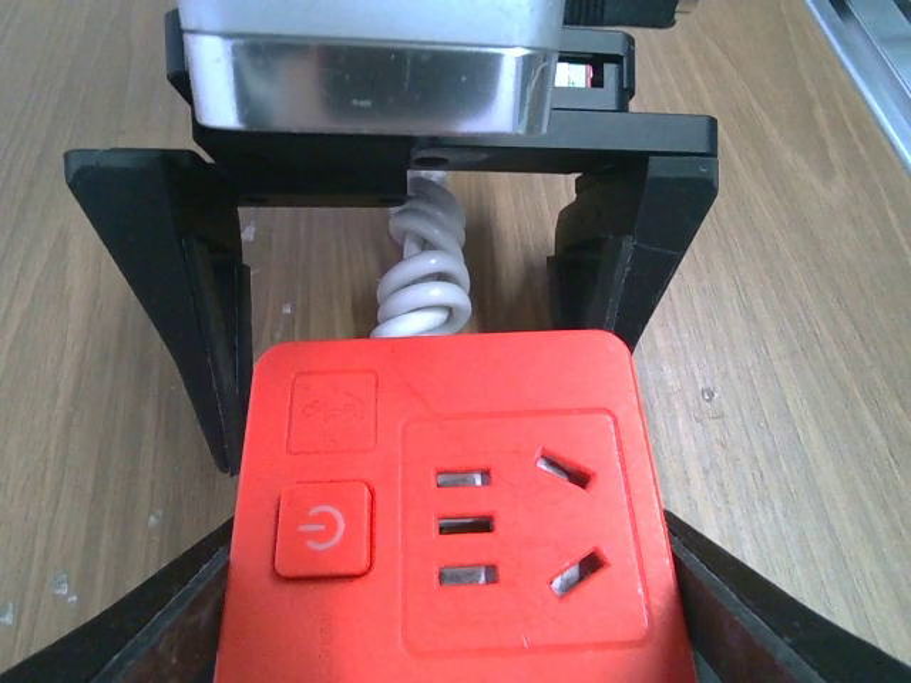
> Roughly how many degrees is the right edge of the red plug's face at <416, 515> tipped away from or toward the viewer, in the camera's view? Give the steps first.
Normal (right, down, forward): [0.01, -0.48, -0.88]
Result: 3° toward.
